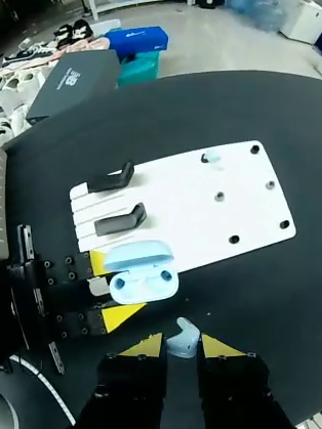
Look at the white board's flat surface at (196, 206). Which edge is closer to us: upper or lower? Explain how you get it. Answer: Normal (right, down, forward): (-0.07, -0.24, -0.97)
Result: lower
